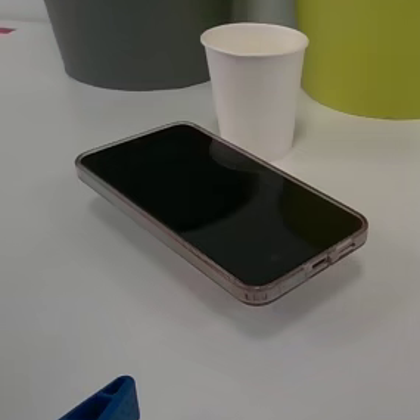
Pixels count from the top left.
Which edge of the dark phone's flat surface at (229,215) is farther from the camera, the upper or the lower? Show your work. Normal (right, down, forward): (-0.07, -0.83, -0.55)
Result: Upper
